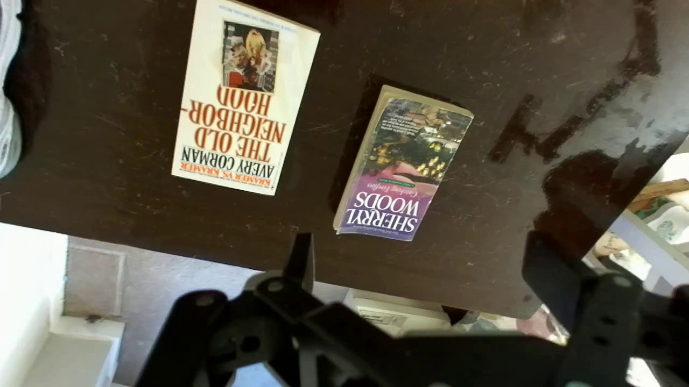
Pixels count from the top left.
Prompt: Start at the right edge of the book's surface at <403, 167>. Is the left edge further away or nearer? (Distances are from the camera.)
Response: Nearer

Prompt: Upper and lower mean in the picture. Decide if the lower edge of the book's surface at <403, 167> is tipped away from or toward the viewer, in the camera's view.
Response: Away

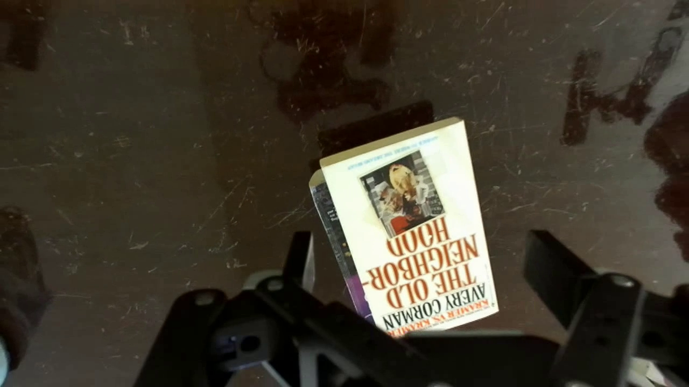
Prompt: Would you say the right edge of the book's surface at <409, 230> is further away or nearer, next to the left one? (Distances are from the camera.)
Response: Further away

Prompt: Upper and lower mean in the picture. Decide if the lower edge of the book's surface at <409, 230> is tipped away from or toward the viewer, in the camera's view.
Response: Away

